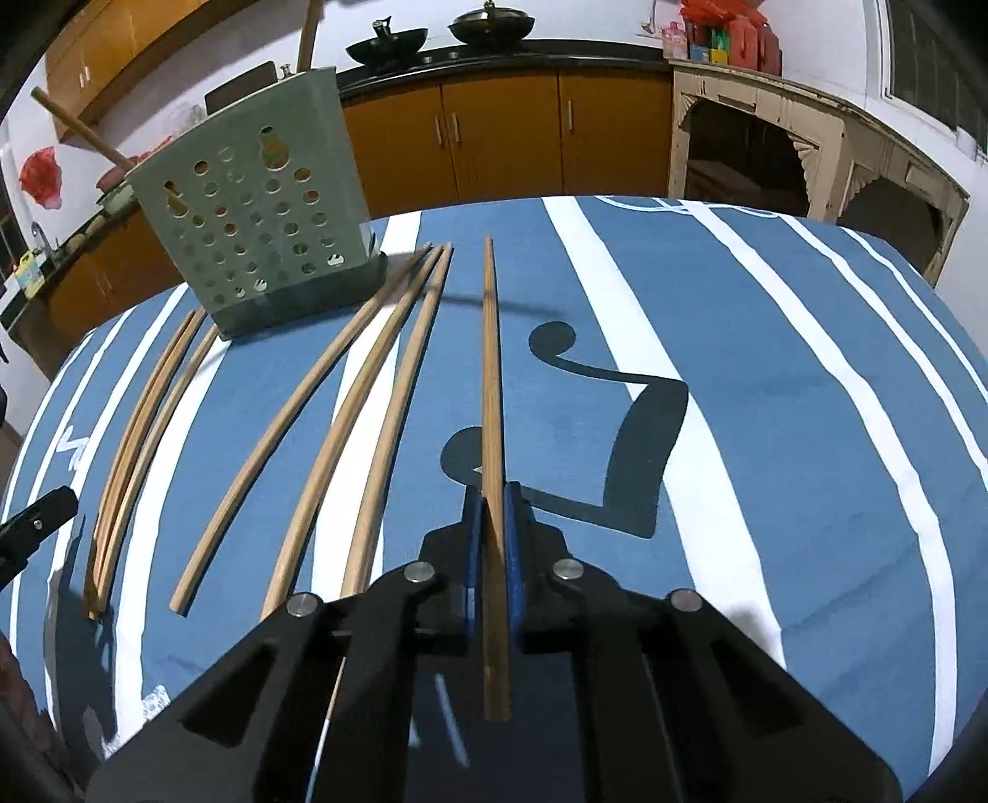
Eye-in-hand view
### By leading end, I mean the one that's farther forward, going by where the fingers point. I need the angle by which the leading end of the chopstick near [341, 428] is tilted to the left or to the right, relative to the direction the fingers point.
12 deg right

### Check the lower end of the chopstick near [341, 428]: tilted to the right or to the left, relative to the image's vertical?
left

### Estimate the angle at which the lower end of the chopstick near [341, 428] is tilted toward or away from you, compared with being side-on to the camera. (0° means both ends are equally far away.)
38 deg toward

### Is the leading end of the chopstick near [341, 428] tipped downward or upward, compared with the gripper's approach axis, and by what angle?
36 deg up

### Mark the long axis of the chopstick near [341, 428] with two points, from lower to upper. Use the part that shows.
[268, 621] and [440, 243]

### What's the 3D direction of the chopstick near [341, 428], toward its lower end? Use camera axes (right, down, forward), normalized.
(-0.17, 0.76, -0.62)

